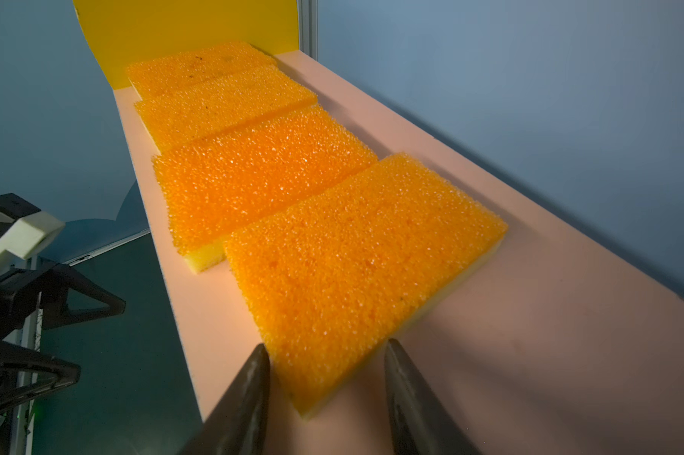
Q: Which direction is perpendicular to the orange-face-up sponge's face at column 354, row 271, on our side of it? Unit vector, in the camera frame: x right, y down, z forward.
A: x=0.10, y=-0.60, z=-0.79
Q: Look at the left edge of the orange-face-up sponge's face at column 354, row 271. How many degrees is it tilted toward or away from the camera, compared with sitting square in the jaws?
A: Toward the camera by 2 degrees.
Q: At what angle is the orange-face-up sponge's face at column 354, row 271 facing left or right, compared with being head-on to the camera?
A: Right by 9 degrees.
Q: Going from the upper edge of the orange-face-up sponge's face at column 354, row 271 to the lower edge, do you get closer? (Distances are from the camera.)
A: Yes.
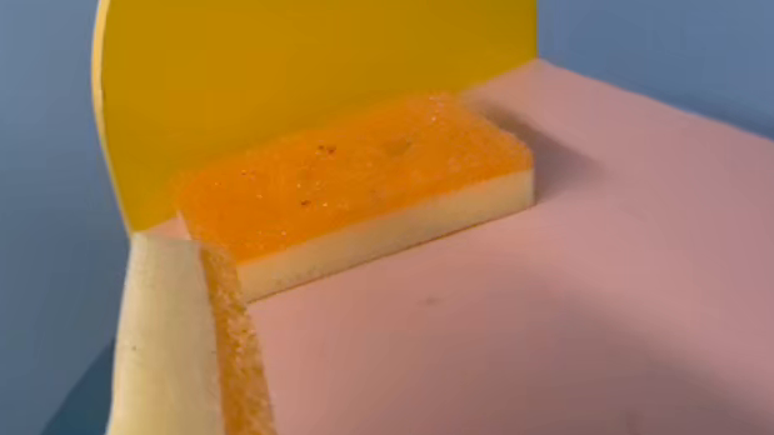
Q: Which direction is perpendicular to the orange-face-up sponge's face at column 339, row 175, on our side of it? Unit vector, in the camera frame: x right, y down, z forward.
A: x=-0.10, y=-0.85, z=-0.52
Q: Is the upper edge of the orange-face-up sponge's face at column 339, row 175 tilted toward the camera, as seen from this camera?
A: No.
